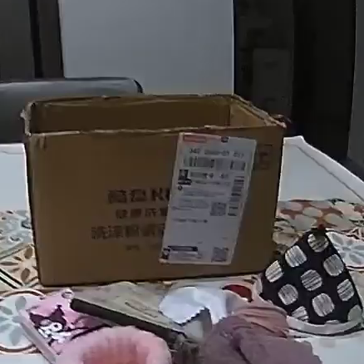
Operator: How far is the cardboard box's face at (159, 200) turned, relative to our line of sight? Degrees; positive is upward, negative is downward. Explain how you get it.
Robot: Normal (right, down, forward): [0.23, 0.37, -0.90]
Result: -24
